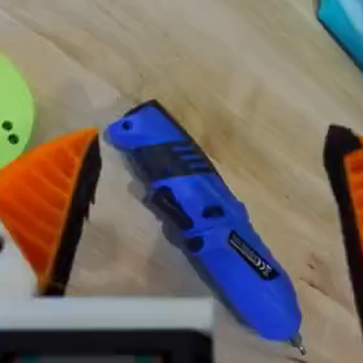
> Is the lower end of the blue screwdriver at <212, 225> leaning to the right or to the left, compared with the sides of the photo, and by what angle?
to the right by 35°
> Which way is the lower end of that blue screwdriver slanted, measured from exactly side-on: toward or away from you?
away from me
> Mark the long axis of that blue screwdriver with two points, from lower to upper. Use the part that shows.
<301, 355> and <132, 109>
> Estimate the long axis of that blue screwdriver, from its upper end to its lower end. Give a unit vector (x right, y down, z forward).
x=0.56, y=0.81, z=0.18
